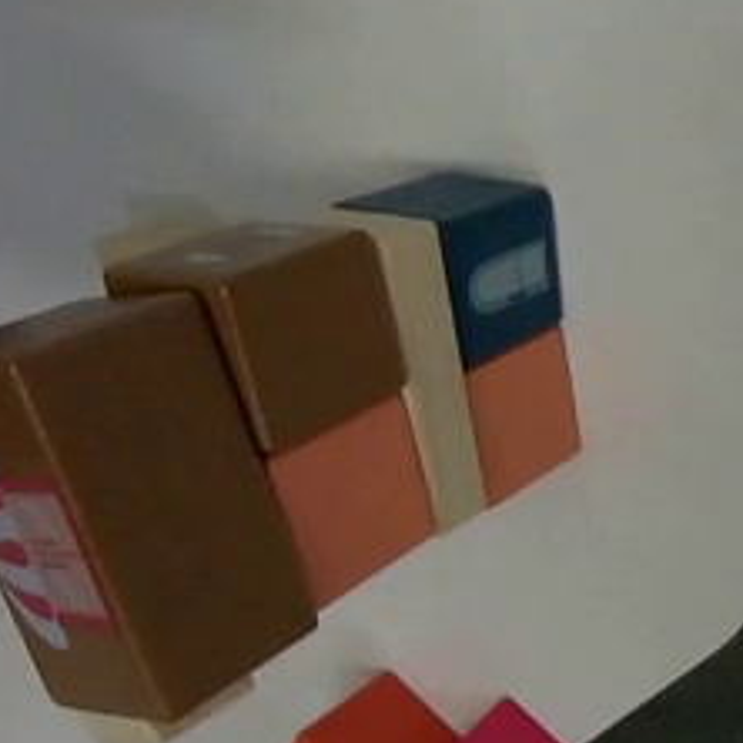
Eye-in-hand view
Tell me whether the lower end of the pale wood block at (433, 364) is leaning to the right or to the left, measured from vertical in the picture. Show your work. Ends: lower (462, 526); upper (404, 200)
Result: Right
